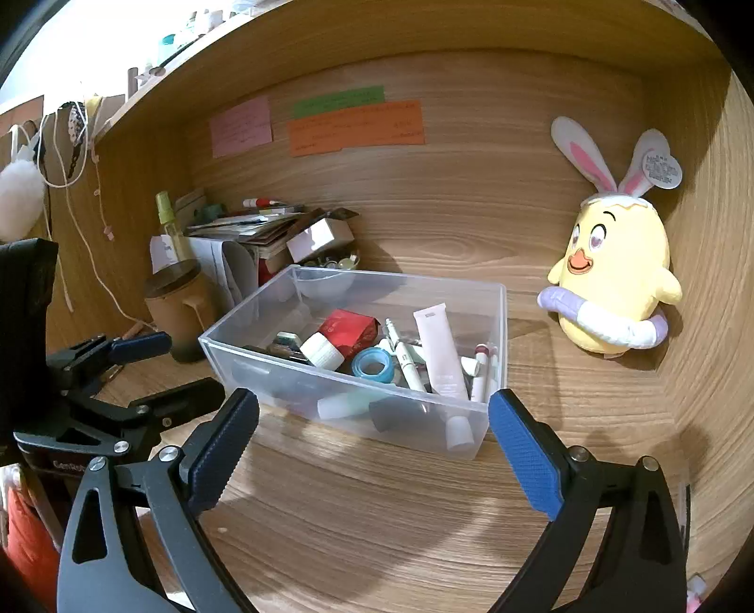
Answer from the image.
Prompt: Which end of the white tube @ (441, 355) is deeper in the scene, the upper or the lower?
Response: upper

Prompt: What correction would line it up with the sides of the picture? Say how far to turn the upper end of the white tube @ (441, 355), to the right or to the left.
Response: turn it right by 14 deg

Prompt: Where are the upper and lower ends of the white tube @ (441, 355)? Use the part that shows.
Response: (428, 307) and (453, 404)

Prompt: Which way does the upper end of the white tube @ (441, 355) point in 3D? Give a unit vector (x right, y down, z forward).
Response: (-0.10, -0.75, 0.66)

